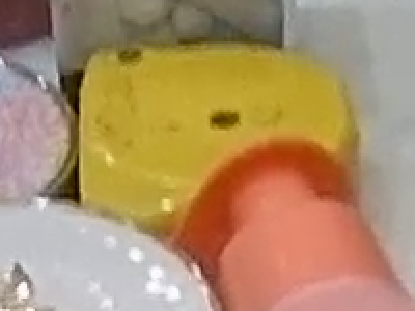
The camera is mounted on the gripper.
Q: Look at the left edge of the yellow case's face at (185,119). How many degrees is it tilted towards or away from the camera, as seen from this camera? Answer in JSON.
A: {"direction": "away", "degrees": 7}
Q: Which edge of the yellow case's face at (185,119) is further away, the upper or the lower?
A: the upper edge
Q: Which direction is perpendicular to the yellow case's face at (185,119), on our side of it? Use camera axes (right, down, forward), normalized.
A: [-0.06, -0.83, -0.56]
